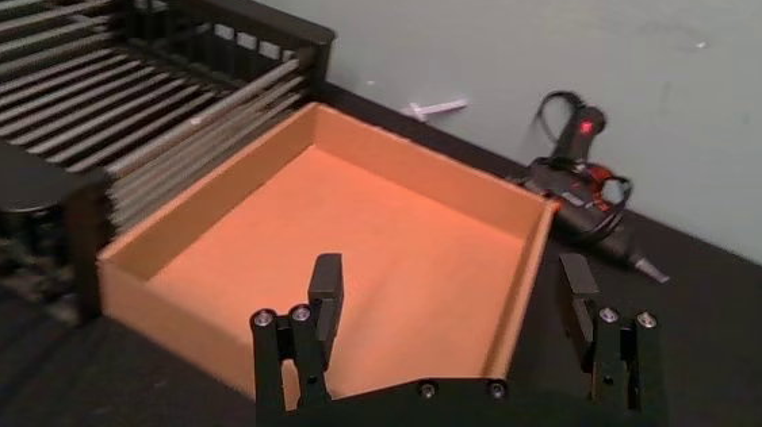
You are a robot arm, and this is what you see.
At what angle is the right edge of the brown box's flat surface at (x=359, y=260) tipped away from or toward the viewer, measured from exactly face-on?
11 deg away
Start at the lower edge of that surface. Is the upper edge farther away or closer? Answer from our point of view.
farther away
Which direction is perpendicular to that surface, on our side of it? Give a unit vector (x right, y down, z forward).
x=0.17, y=-0.74, z=-0.65
